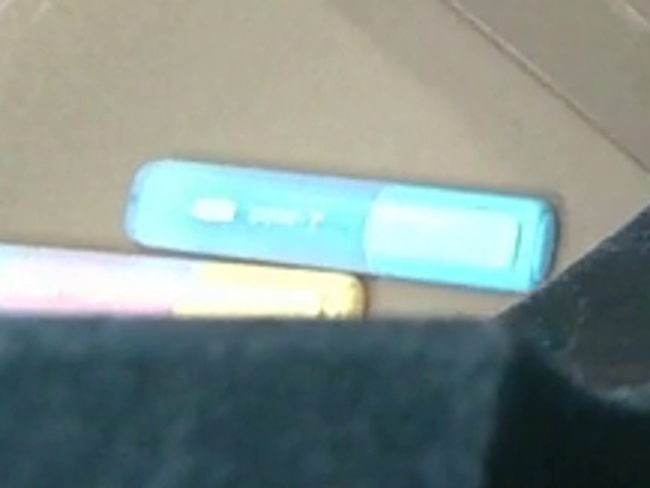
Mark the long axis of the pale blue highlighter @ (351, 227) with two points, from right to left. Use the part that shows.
(553, 253) and (129, 199)
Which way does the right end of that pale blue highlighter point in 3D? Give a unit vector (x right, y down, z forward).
(0.85, 0.15, -0.51)
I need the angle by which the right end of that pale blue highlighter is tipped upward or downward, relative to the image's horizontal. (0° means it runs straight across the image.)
7 deg down.
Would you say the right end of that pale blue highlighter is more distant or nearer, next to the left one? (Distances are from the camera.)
Nearer.
